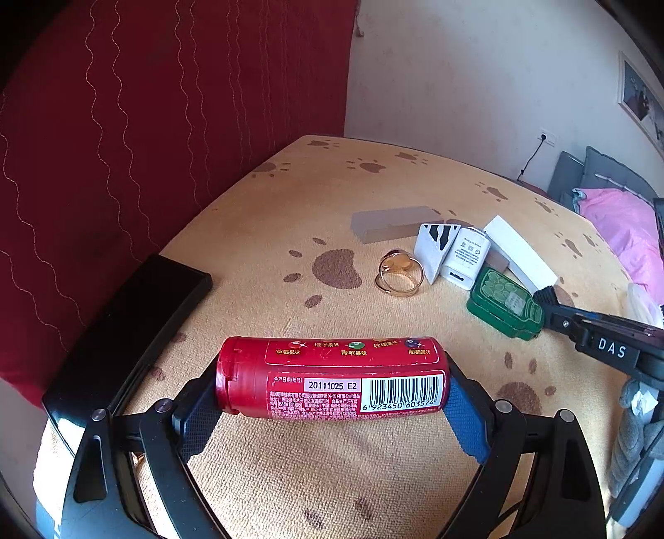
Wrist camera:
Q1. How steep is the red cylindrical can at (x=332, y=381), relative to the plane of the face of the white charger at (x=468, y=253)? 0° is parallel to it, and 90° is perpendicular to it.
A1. 13 degrees

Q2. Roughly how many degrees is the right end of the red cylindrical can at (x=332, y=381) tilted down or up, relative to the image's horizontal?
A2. 0 degrees

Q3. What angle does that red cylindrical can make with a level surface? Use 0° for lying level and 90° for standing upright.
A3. 2 degrees

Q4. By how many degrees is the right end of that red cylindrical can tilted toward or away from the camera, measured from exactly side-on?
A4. 2 degrees away

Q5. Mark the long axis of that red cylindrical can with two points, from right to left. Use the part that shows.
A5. (x=449, y=375) and (x=216, y=373)

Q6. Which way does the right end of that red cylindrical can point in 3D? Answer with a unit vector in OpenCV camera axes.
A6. x=1.00, y=0.02, z=0.02

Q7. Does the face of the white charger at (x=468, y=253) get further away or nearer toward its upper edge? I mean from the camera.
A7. further away

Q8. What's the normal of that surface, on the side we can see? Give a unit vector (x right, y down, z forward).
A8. x=-0.20, y=-0.48, z=-0.85

